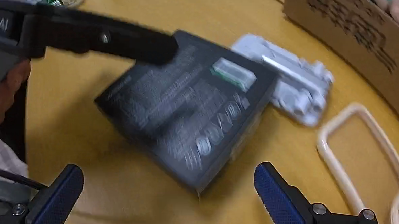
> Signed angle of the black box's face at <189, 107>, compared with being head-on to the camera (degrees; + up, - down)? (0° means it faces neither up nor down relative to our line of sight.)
32
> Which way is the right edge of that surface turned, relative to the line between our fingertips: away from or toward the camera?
Toward.
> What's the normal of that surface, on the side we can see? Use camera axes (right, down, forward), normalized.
[-0.05, -0.51, -0.86]
